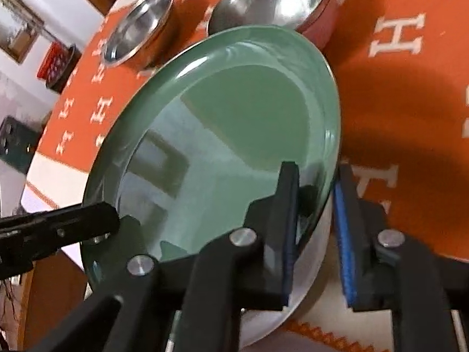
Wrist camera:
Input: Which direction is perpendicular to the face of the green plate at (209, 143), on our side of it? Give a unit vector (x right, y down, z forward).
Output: x=-0.65, y=-0.22, z=-0.72
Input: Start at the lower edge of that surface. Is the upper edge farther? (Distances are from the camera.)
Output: Yes.
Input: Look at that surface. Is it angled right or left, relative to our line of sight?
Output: Left.
